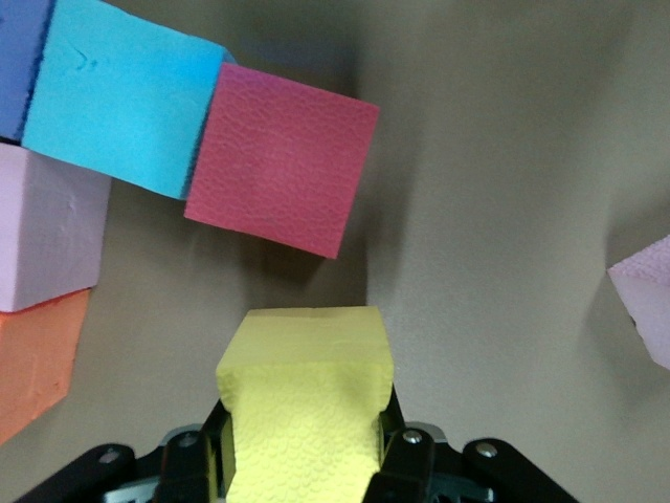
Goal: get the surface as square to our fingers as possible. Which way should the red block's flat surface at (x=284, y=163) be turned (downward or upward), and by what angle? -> 0°
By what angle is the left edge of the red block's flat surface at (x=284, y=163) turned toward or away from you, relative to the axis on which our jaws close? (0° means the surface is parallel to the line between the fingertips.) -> 0°
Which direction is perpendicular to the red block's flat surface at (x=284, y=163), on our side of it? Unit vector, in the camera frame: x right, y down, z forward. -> (0.01, 0.11, -0.99)
